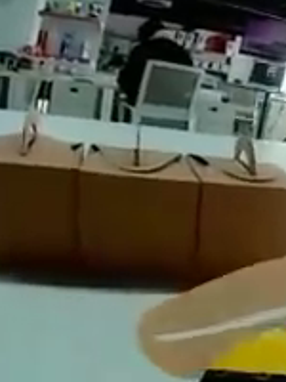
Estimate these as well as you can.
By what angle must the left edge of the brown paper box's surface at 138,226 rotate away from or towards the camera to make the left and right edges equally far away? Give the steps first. Normal (right, down, forward): x=0.02, y=0.28, z=-0.96
Result: Turn it 1° away from the camera
